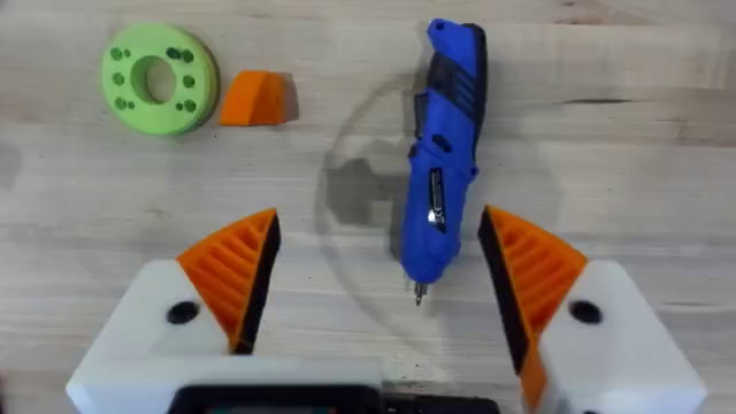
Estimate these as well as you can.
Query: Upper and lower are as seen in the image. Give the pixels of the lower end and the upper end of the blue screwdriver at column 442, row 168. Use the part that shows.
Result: column 419, row 305 and column 467, row 21
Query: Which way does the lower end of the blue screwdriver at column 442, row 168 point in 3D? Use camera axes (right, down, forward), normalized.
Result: [-0.14, 0.98, 0.17]
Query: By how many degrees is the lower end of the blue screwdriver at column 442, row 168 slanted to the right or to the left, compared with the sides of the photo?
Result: 9° left
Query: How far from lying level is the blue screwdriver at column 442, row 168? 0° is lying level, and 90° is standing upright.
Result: 3°
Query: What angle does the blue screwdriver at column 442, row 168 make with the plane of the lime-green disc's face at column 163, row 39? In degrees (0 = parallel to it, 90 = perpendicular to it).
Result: 3°
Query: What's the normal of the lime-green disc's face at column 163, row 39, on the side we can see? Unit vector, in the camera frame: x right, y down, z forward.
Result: [-0.07, 0.21, -0.98]
